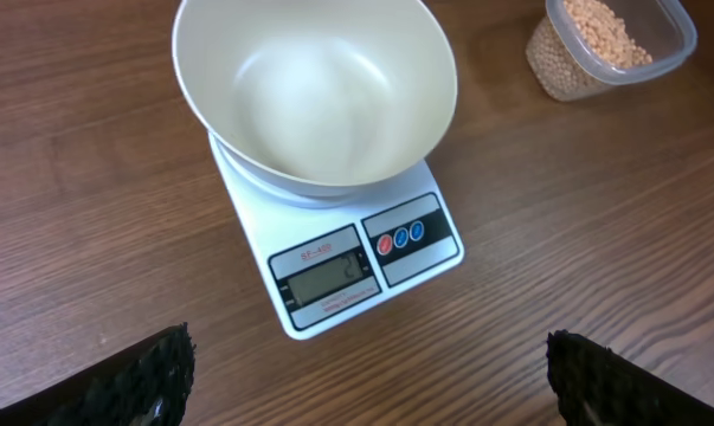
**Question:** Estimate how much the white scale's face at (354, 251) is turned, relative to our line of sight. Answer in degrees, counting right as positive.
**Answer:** 15

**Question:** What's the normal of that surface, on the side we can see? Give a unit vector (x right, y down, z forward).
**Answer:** [0.26, -0.19, -0.95]

